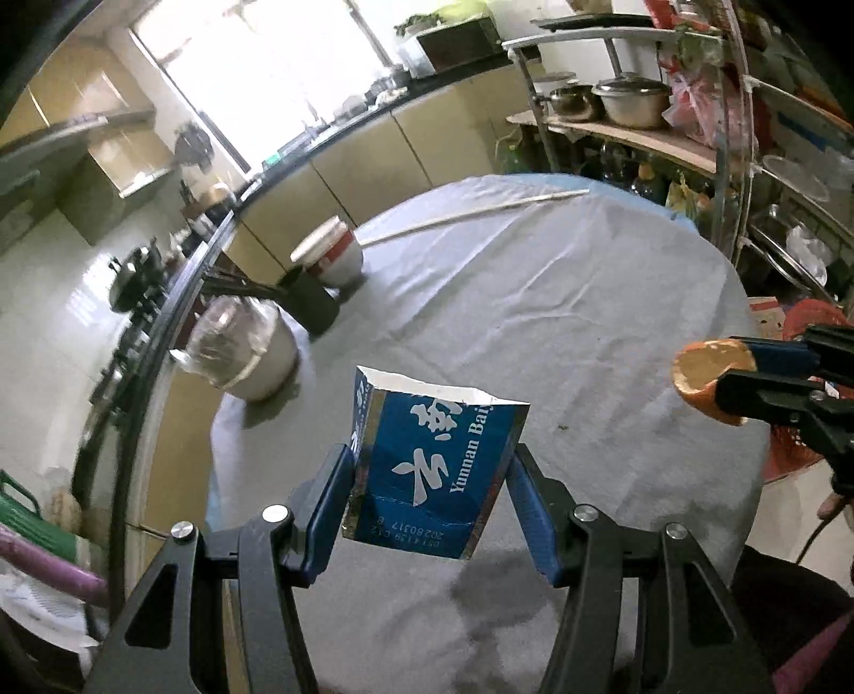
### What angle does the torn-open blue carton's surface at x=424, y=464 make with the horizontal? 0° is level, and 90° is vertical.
46°

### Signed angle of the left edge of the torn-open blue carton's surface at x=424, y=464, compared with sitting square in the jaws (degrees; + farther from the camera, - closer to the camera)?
4

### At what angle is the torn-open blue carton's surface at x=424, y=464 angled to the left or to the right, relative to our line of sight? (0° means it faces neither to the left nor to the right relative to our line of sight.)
3° left

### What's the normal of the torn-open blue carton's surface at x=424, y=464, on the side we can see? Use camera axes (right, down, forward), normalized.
(-0.05, 0.05, -1.00)

